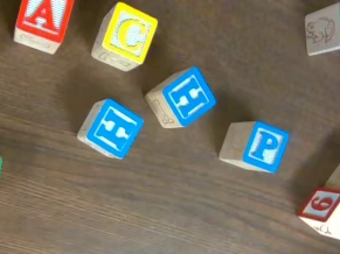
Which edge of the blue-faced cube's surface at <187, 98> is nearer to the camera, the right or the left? left
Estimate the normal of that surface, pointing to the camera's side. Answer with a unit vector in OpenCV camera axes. x=0.42, y=-0.02, z=-0.91
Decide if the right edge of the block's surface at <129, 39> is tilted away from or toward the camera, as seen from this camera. away
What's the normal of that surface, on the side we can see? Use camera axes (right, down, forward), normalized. x=0.42, y=-0.02, z=-0.91
